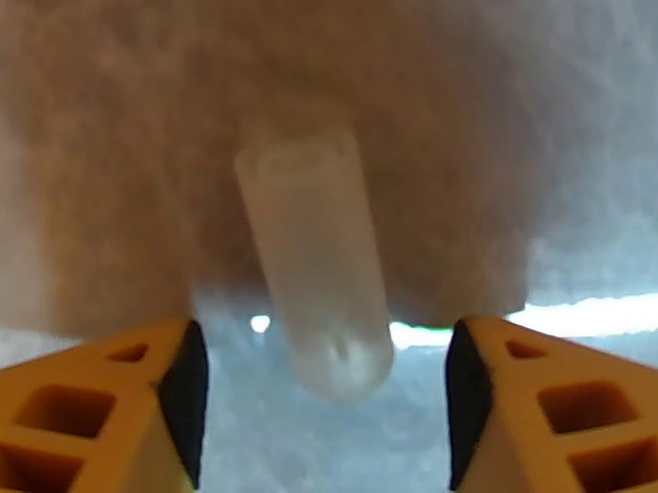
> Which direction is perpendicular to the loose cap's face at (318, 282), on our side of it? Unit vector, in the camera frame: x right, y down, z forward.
[-0.03, 0.53, -0.85]
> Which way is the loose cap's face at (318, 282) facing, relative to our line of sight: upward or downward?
down
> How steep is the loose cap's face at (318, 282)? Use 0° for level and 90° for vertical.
5°
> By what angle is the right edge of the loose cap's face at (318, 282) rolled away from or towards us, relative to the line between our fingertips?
towards by 6°
